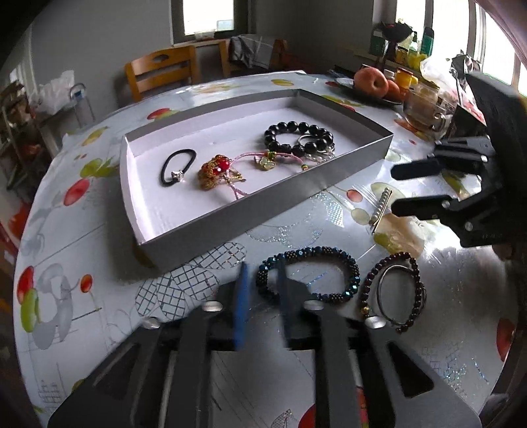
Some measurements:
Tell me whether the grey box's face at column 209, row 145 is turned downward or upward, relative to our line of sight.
up

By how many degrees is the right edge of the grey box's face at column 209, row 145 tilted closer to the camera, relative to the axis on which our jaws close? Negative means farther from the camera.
0

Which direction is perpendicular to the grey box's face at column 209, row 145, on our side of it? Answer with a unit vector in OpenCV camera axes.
(0.02, -0.64, -0.76)

